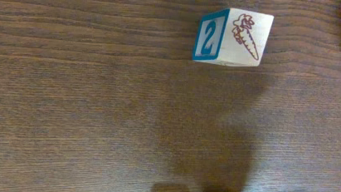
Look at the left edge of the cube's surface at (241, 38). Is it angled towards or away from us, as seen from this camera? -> Towards
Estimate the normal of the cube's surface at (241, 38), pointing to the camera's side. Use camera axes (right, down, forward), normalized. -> (0.43, 0.16, -0.89)
